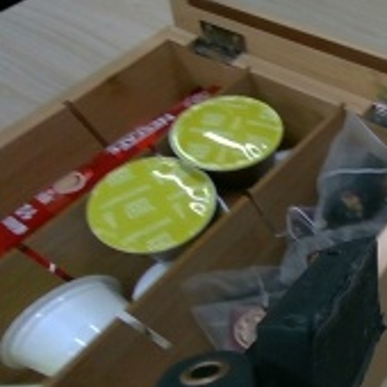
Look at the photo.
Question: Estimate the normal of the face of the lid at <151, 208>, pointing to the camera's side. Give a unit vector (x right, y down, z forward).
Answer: [-0.24, -0.54, -0.81]

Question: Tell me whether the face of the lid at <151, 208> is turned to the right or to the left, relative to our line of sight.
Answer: left

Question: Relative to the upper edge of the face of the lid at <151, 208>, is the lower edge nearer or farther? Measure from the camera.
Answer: nearer

